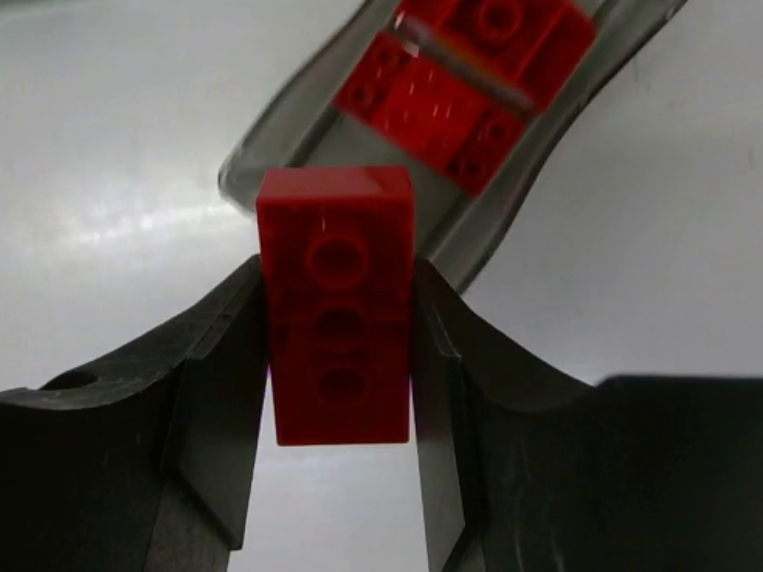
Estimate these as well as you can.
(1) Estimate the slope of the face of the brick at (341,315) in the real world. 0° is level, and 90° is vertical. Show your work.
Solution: Normal (right, down, forward): (0.03, 0.45, -0.89)
Up: (-0.03, 0.20, -0.98)
Result: 16 degrees
